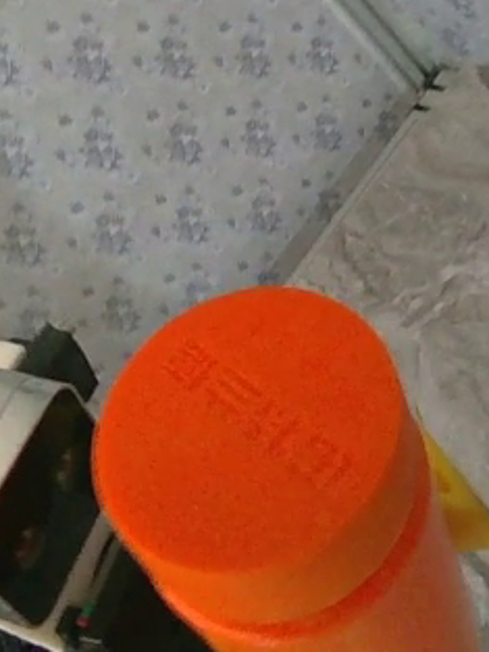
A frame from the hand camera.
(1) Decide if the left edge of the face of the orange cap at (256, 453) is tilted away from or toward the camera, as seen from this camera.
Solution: Away from the camera.
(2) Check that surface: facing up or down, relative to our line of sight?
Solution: Up.
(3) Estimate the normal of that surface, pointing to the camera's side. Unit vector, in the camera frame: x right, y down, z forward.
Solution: [-0.24, -0.55, -0.80]
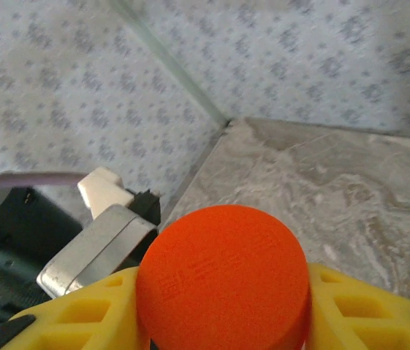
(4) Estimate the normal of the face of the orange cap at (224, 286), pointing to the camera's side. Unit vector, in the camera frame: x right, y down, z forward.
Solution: [-0.14, -0.62, -0.77]
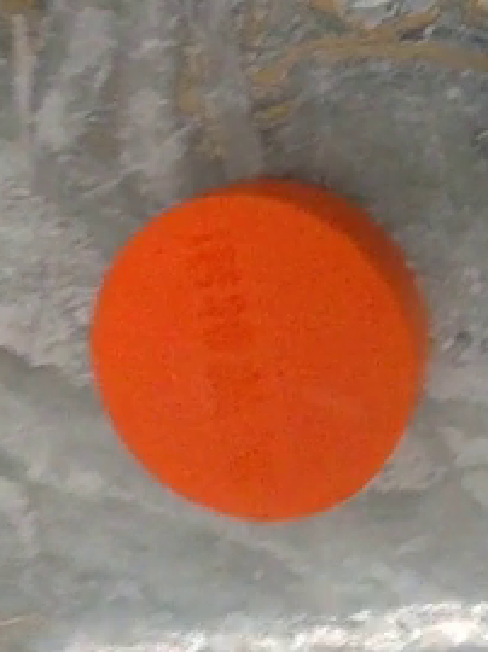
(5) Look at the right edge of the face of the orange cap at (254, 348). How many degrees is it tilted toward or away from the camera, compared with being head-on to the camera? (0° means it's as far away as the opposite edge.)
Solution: 17° toward the camera.
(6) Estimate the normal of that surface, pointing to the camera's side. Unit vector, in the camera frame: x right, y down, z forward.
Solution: [-0.29, 0.25, -0.92]
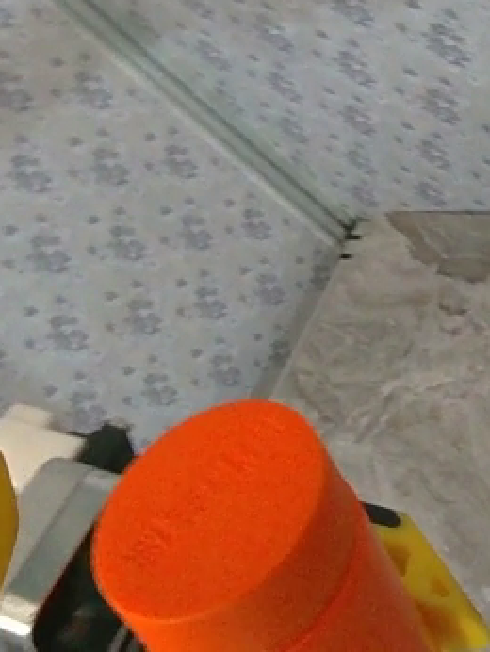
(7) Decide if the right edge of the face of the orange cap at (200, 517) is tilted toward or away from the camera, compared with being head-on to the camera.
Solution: Toward the camera.
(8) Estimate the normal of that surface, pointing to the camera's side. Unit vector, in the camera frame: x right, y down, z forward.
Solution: [-0.32, -0.70, -0.64]
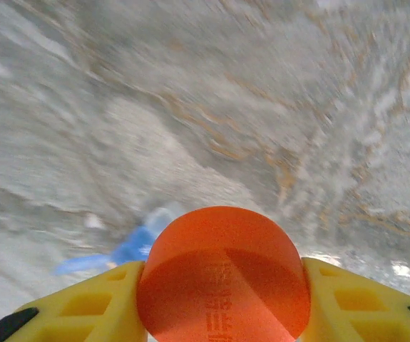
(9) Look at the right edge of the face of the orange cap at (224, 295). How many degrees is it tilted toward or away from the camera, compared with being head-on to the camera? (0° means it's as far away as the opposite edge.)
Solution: 1° toward the camera.
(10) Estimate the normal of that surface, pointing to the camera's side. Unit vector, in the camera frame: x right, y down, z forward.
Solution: [-0.07, 0.30, -0.95]
